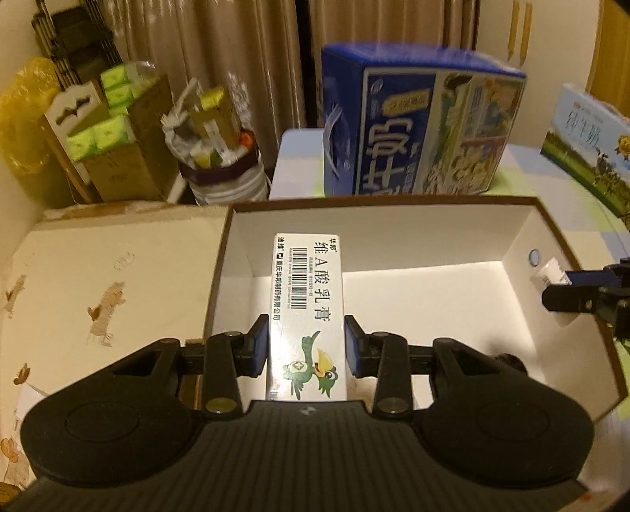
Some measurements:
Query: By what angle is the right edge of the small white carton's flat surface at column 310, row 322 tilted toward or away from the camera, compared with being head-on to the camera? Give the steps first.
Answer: Normal (right, down, forward): x=0.07, y=-0.51, z=-0.86
Result: 3 deg away
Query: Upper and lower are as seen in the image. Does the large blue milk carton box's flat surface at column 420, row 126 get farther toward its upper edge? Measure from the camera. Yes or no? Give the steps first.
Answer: Normal (right, down, forward): x=0.34, y=0.74, z=-0.58
Result: no
